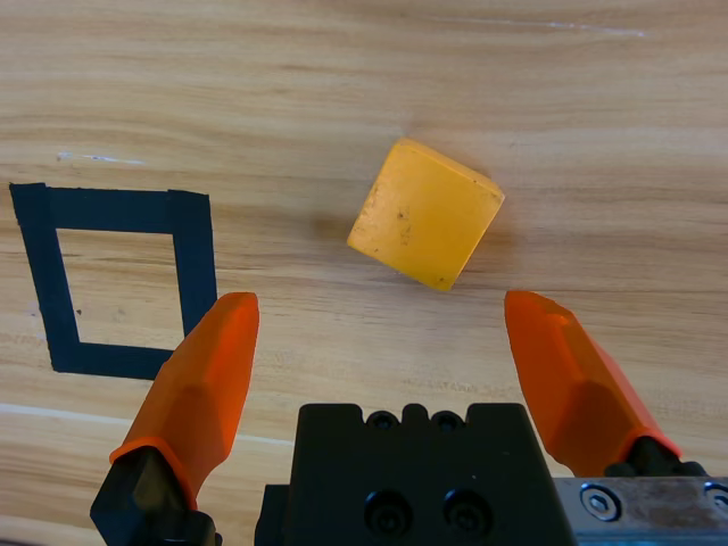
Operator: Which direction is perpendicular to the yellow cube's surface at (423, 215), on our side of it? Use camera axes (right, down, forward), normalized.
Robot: (-0.14, 0.31, -0.94)
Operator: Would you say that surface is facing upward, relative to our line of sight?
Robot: no
